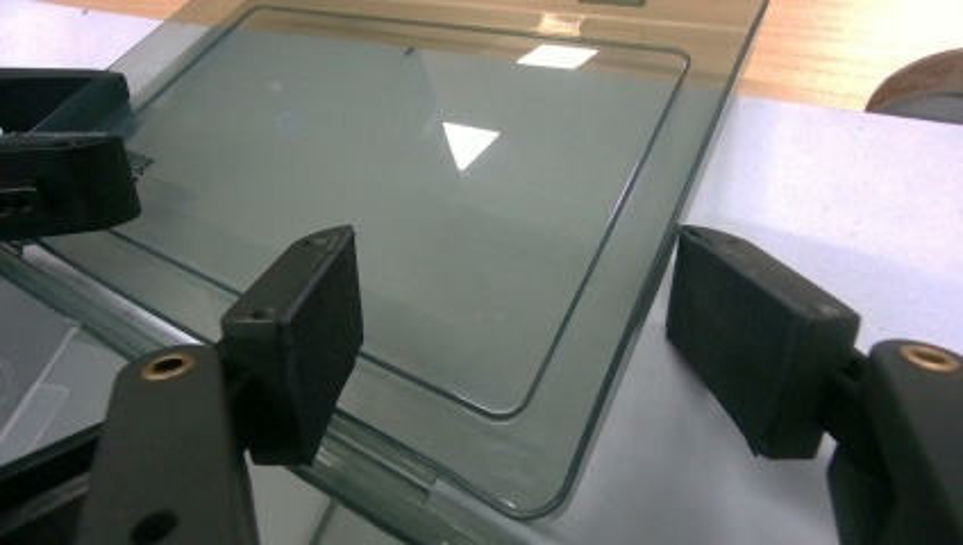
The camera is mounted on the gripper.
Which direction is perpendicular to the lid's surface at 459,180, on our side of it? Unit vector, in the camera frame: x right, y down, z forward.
(-0.25, -0.43, -0.87)
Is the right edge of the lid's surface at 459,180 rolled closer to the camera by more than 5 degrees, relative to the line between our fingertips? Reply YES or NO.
YES
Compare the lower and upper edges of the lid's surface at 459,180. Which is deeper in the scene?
The upper edge.
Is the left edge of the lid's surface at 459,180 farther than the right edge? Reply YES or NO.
YES
